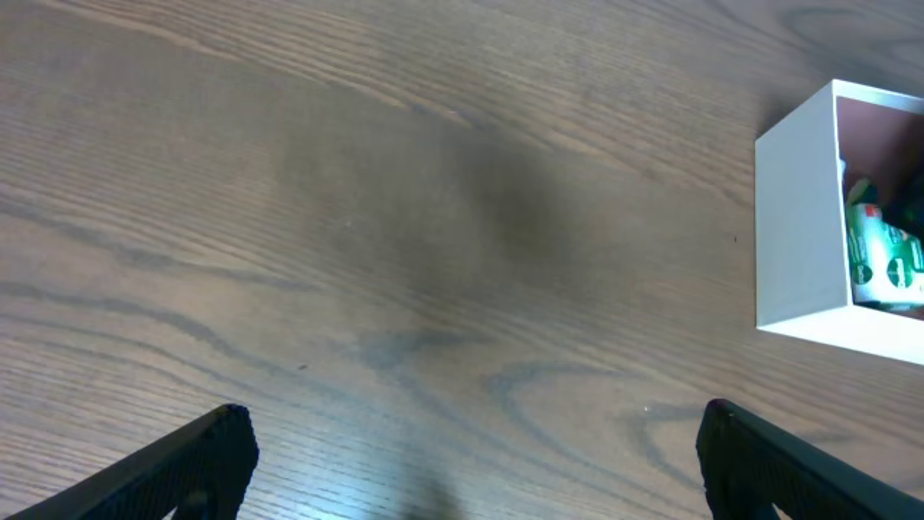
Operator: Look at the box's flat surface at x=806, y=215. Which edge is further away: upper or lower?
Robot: The upper edge.
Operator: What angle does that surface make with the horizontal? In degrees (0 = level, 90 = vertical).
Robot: 88 degrees.
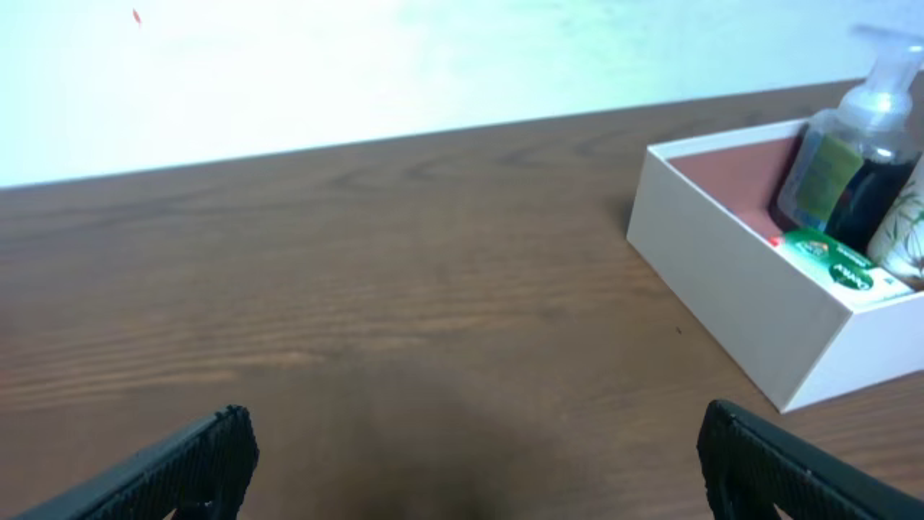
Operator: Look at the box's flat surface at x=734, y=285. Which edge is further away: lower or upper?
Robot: The lower edge.
